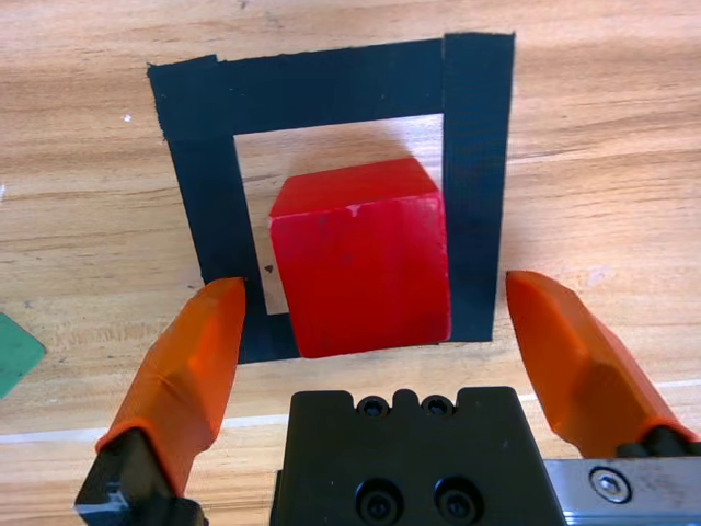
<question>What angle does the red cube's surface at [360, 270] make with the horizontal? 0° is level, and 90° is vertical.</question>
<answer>1°</answer>
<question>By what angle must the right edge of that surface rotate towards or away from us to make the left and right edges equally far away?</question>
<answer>turn it 3° towards us</answer>
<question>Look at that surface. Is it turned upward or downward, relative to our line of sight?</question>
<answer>downward</answer>
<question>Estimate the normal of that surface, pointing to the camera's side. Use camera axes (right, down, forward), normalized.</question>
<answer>x=0.03, y=0.41, z=-0.91</answer>
